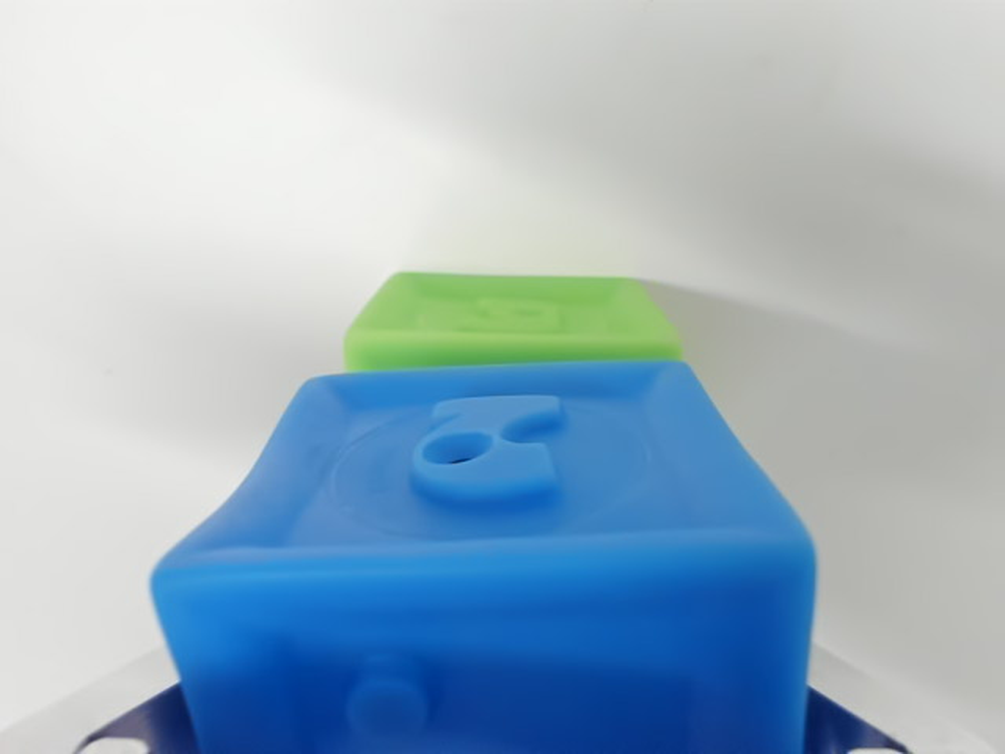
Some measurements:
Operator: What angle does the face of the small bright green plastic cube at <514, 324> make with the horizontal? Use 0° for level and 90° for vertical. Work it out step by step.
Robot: Normal (right, down, forward): [0.03, -0.95, -0.32]
Up: [-0.03, 0.27, -0.96]
Result: 87°.
